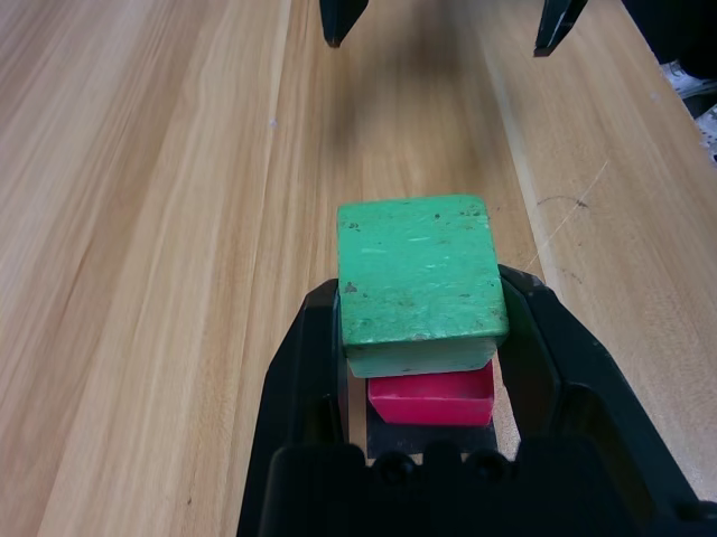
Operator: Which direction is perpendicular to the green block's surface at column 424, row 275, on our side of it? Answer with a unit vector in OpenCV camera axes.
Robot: x=-0.07, y=-0.44, z=-0.90
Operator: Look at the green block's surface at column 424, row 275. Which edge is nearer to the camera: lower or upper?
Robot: Lower
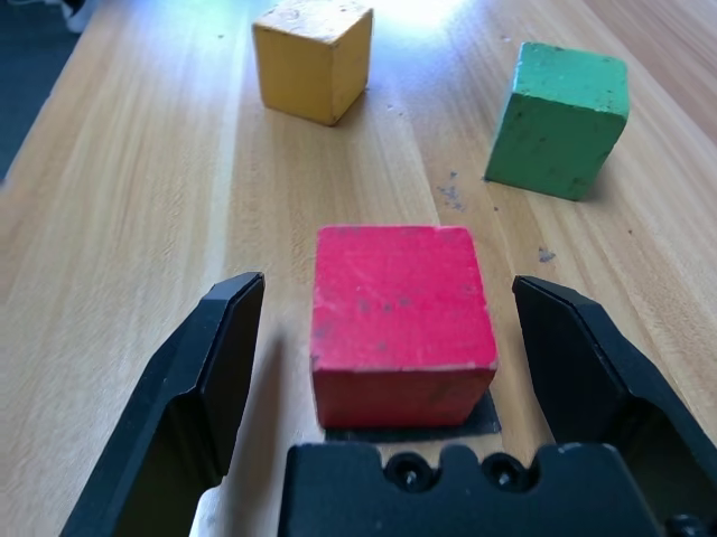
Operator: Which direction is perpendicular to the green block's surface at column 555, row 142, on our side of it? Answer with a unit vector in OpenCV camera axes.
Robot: x=-0.34, y=0.69, z=-0.64
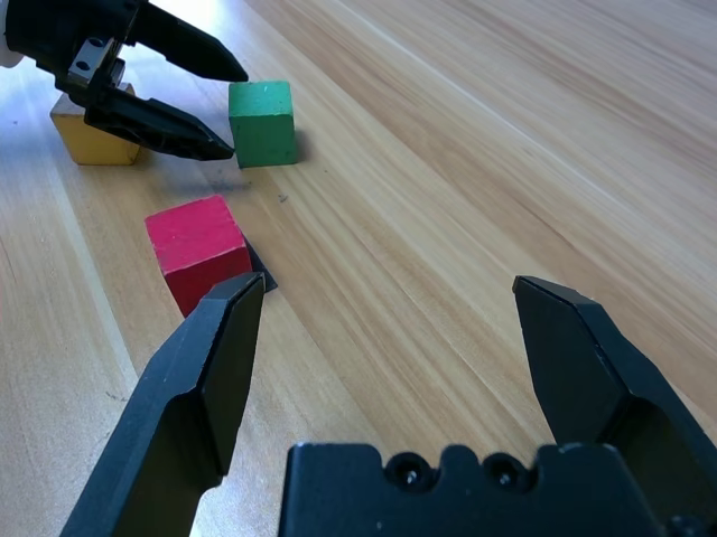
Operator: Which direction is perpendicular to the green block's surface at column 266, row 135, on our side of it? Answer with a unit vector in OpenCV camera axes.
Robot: x=0.14, y=0.76, z=-0.63
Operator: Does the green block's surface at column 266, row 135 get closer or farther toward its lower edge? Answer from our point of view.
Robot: Farther
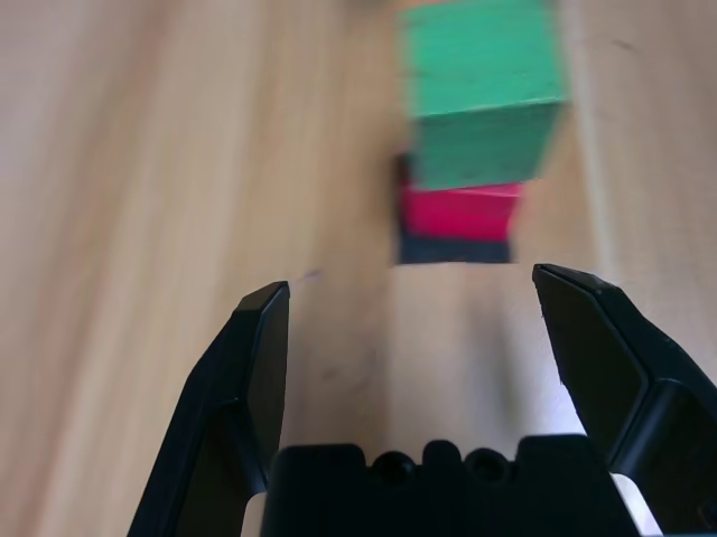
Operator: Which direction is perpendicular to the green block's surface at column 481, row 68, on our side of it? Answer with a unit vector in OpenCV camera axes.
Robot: x=-0.16, y=-0.35, z=-0.92
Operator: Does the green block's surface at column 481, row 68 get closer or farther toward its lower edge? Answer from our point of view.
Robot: Closer
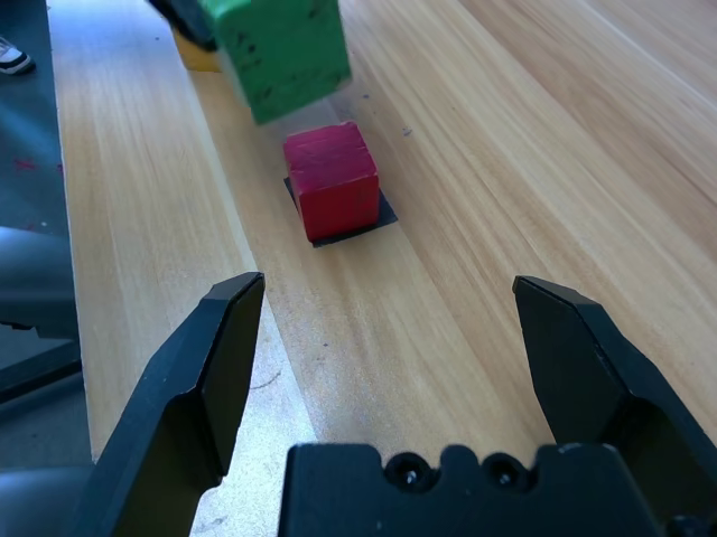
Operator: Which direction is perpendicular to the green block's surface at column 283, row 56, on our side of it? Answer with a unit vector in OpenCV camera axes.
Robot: x=0.46, y=0.71, z=-0.53
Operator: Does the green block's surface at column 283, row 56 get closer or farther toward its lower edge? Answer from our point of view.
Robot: Farther
